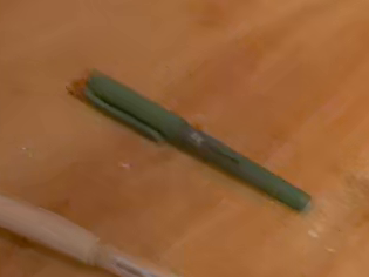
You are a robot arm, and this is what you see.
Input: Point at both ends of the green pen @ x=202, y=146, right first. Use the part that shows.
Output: x=309, y=204 and x=81, y=82
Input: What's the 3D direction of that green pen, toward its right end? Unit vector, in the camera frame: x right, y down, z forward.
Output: x=0.82, y=0.46, z=-0.35
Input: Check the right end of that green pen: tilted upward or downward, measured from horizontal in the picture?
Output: Downward
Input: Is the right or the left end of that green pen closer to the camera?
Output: The right end
